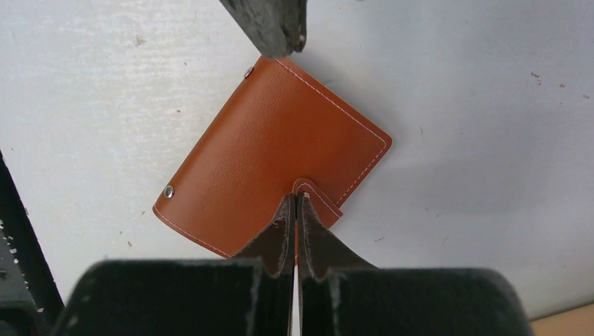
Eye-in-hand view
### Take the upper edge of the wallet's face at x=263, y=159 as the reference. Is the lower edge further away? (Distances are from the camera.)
yep

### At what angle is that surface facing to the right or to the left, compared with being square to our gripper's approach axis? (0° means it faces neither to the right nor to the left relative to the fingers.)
3° right

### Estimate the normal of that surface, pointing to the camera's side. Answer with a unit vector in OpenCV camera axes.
[0.04, 0.31, -0.95]

